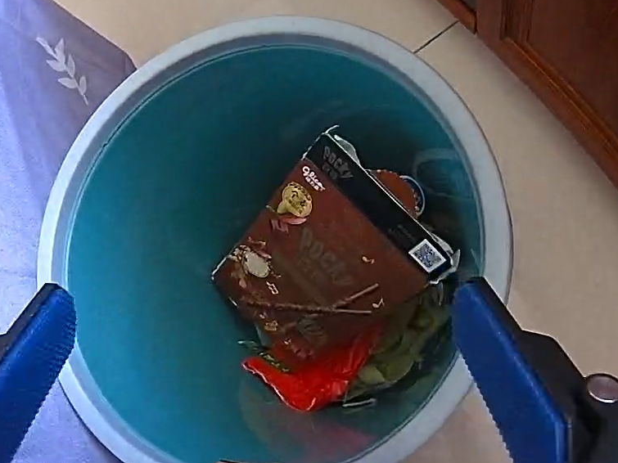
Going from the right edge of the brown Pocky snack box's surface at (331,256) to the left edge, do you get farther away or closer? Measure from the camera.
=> farther away
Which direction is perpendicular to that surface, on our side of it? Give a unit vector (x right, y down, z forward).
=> (-0.54, 0.51, -0.67)
